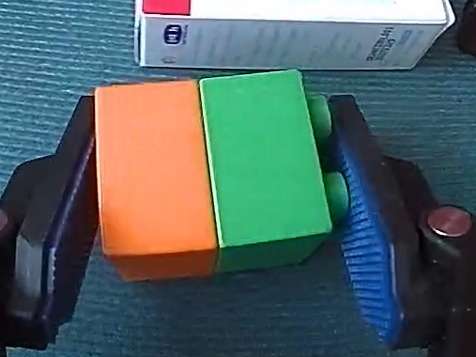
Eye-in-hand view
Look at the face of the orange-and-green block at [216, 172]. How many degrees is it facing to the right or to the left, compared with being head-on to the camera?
Right by 1 degree
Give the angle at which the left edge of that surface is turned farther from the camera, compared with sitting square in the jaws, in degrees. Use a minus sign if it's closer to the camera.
0
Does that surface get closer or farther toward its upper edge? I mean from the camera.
Farther
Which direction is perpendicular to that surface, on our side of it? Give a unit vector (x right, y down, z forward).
(0.05, -0.28, -0.96)
